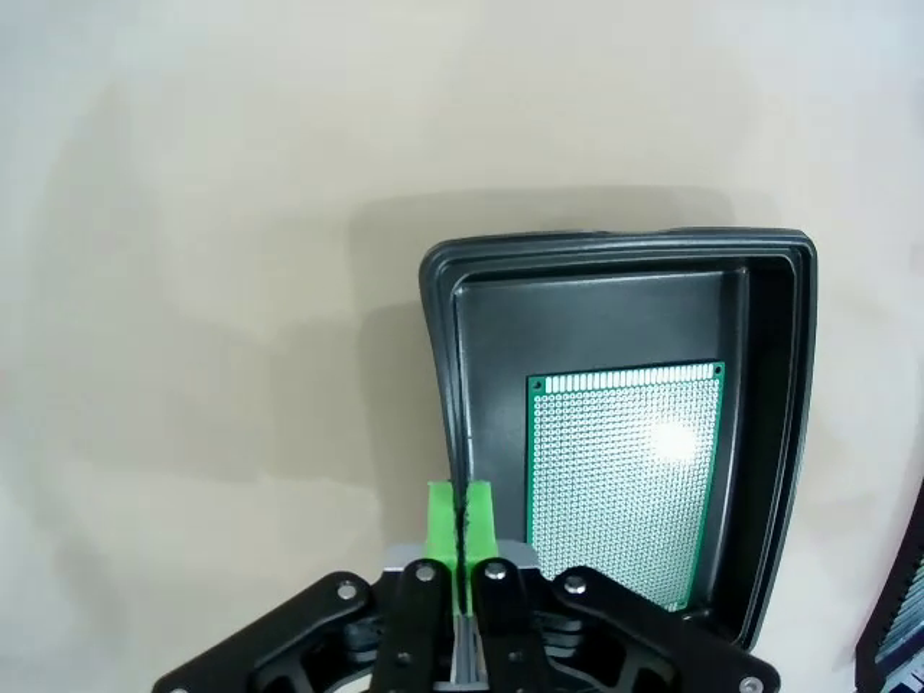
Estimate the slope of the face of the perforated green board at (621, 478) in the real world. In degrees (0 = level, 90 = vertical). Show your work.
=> Normal (right, down, forward): x=0.12, y=0.24, z=-0.96
Up: x=0.19, y=0.20, z=-0.96
Result: 5 deg.
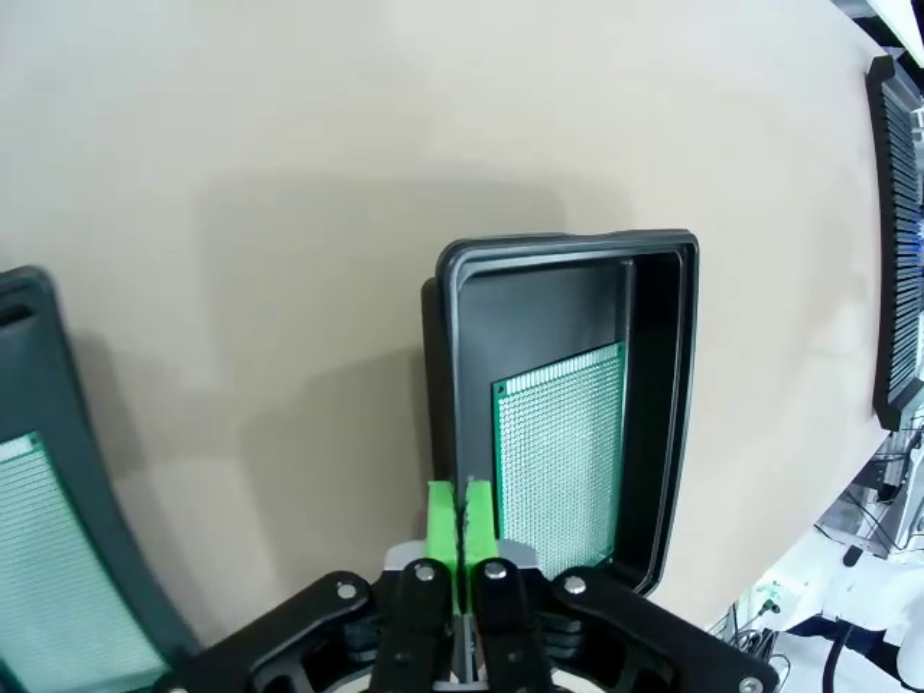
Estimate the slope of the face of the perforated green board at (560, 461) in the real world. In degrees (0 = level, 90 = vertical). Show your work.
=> Normal (right, down, forward): x=0.53, y=0.20, z=-0.82
Up: x=0.48, y=0.13, z=-0.87
Result: 5 deg.
